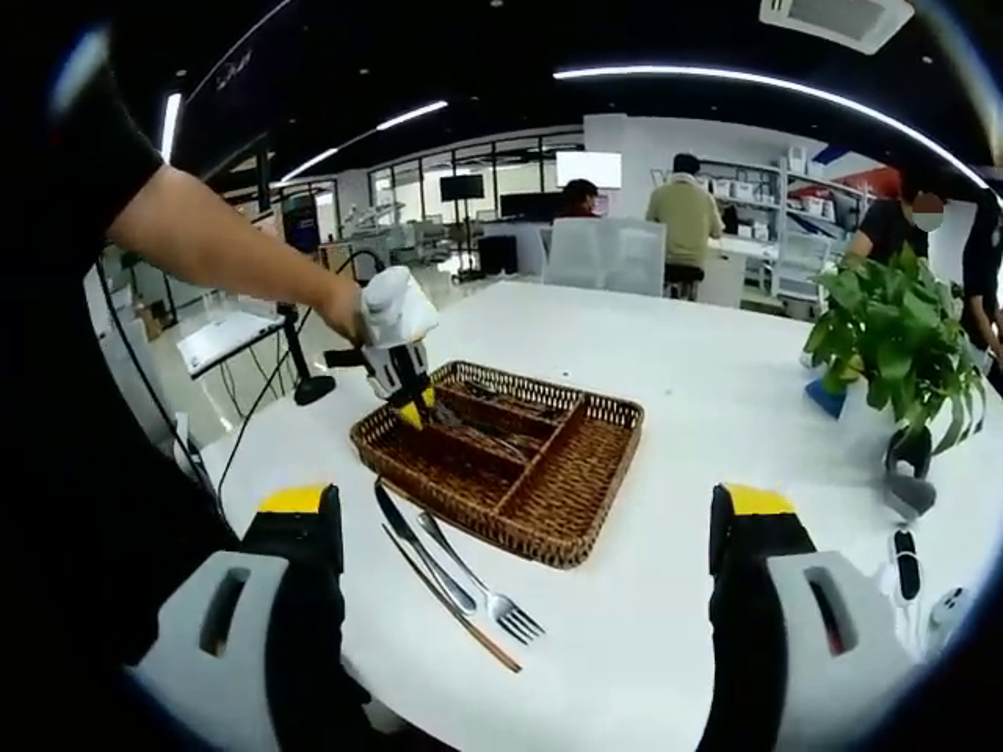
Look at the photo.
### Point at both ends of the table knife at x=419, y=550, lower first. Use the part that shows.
x=474, y=612 and x=371, y=482

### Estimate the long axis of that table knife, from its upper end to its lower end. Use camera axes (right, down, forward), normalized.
(0.65, 0.34, -0.68)

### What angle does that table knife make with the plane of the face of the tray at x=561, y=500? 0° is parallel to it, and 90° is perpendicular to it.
1 deg

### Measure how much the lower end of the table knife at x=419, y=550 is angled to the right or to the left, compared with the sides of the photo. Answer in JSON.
{"direction": "right", "degrees": 38}

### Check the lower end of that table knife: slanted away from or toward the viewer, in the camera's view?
toward

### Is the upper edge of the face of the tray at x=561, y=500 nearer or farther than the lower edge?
farther

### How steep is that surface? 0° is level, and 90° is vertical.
2 deg

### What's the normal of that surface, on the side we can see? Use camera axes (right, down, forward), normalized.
(-0.08, -0.84, -0.53)

